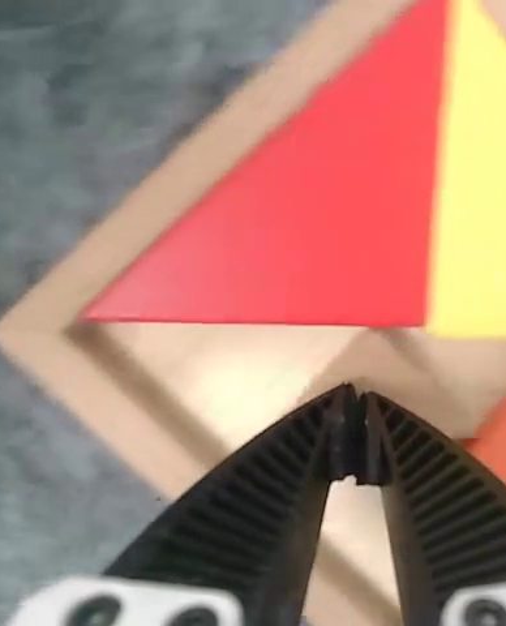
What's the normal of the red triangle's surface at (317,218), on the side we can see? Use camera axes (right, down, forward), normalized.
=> [-0.14, 0.16, -0.98]
